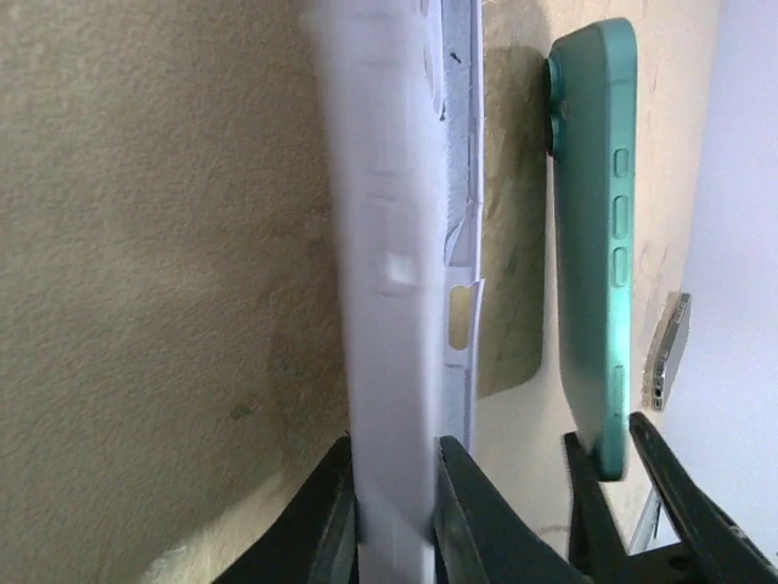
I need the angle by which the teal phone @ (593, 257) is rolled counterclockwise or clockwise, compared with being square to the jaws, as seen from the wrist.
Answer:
CCW by 5°.
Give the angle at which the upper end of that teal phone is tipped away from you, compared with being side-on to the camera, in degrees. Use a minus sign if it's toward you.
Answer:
-8
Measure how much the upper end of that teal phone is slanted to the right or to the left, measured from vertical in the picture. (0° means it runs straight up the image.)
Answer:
Left by 2°.
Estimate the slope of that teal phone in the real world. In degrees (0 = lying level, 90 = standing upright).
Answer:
7°.
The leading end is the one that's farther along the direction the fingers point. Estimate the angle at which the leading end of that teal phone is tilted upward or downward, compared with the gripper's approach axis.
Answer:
Up by 74°.
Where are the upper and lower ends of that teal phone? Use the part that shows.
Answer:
(582, 25) and (601, 480)
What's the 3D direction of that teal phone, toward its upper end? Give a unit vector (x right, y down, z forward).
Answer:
x=-0.11, y=-0.98, z=-0.16
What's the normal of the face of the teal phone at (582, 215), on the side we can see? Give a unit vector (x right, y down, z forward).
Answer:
x=-1.00, y=0.10, z=0.01
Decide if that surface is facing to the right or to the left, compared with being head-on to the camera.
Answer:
Left.
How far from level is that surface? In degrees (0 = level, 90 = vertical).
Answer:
40°.
